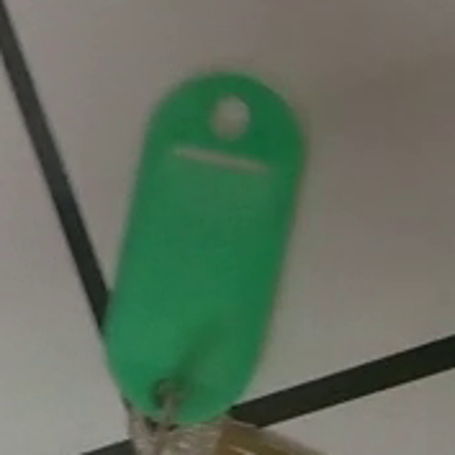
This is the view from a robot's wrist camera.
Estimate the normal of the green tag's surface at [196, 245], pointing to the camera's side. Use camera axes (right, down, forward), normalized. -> x=-0.26, y=0.02, z=-0.96
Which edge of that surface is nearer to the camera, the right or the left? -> right
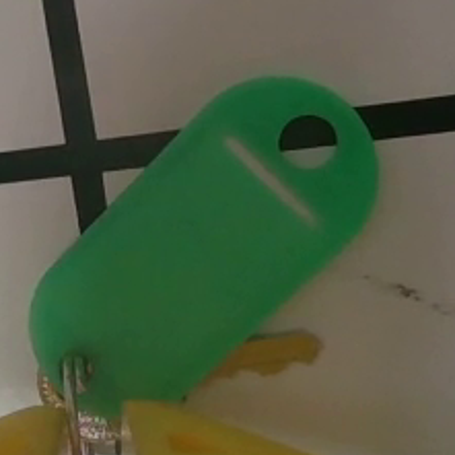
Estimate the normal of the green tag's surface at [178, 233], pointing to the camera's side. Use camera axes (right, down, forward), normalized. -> x=-0.04, y=0.20, z=-0.98
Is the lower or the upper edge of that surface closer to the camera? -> upper
